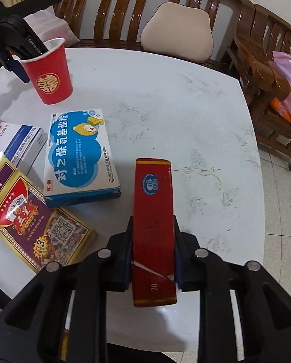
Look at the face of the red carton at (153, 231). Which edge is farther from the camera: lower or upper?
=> Upper
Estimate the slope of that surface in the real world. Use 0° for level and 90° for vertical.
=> 3 degrees
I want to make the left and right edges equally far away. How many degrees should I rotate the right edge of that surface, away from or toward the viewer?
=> Turn it 5 degrees toward the viewer
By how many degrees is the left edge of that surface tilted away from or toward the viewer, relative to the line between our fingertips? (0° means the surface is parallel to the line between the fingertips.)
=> 5 degrees toward
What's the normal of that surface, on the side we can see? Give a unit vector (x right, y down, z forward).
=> x=0.05, y=-0.44, z=-0.90
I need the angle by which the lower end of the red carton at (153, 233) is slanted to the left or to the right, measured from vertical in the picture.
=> 1 degree right
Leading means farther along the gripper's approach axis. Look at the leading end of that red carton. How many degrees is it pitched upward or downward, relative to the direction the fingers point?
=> 48 degrees up
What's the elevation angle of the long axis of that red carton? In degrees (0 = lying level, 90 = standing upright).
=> 0 degrees
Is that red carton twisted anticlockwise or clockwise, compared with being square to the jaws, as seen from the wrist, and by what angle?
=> 2 degrees anticlockwise
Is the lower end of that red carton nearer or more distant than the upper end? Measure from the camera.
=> Nearer
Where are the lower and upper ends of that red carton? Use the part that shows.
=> (155, 307) and (152, 158)
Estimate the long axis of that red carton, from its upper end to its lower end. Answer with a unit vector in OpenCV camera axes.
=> x=0.00, y=0.90, z=-0.44
